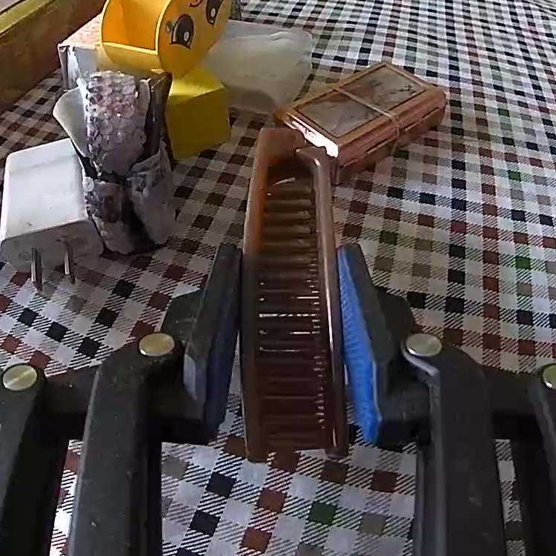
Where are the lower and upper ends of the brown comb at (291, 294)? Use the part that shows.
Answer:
(294, 460) and (287, 126)
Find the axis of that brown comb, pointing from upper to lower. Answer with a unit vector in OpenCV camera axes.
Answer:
x=0.01, y=0.93, z=-0.37
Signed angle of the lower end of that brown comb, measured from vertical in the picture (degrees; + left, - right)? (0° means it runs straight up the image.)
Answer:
-1
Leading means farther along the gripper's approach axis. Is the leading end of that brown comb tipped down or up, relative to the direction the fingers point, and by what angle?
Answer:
Up by 36 degrees
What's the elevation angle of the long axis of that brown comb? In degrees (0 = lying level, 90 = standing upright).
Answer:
11 degrees
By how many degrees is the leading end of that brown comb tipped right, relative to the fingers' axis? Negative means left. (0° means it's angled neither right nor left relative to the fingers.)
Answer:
-1
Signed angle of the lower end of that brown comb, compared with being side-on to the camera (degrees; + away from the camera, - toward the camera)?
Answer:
-23
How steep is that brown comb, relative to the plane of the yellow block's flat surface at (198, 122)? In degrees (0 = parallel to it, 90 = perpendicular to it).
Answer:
56 degrees
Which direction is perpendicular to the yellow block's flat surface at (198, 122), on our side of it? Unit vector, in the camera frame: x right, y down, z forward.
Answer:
x=0.52, y=0.69, z=-0.50
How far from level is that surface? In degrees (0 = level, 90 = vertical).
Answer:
87 degrees
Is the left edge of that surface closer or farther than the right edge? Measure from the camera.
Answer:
Closer
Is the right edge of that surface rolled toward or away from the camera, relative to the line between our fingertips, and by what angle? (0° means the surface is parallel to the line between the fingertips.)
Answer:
Away by 32 degrees
